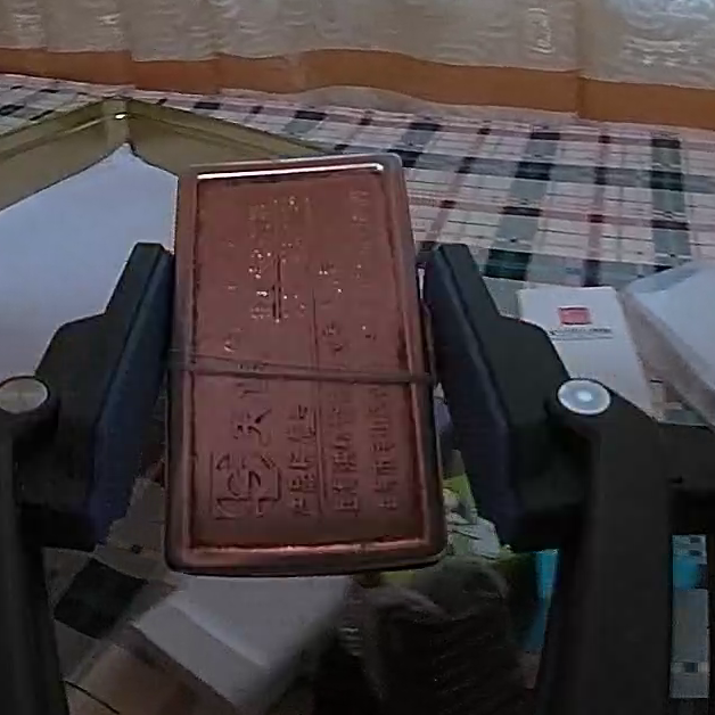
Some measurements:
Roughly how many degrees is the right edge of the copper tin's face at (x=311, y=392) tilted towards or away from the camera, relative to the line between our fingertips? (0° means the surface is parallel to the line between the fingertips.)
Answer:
Towards by 3 deg.
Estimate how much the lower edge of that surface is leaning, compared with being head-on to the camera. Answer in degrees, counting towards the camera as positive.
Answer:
16
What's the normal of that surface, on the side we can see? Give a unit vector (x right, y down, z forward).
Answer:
[0.02, -0.33, -0.94]
